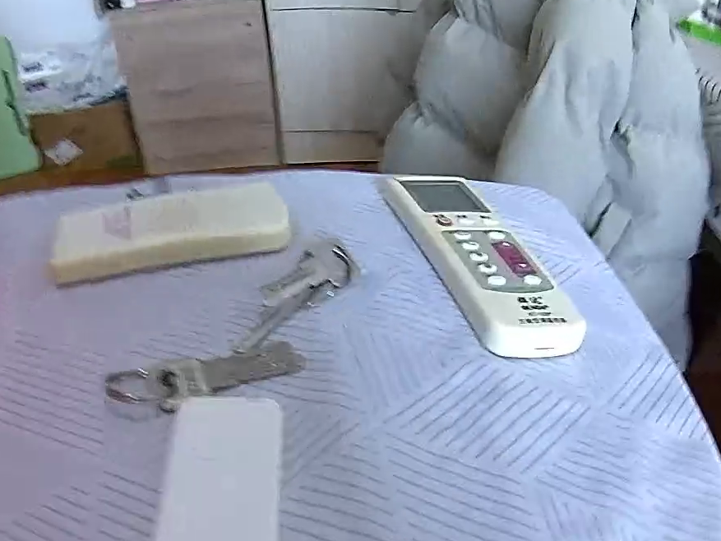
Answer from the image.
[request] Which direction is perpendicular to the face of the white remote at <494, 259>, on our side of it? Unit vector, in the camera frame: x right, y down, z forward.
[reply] [0.07, -0.83, -0.56]
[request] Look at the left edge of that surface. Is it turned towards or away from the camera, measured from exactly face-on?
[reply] towards
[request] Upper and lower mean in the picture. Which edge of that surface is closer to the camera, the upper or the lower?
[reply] lower
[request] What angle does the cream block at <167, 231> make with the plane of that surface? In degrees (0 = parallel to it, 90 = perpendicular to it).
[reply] 1 degree
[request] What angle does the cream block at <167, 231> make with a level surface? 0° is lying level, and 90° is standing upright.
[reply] 1 degree
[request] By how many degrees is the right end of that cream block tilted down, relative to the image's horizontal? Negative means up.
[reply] -11
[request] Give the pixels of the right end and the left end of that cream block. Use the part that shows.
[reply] <288, 211> and <46, 258>
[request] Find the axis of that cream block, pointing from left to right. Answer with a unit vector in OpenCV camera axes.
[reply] [0.95, -0.13, 0.28]
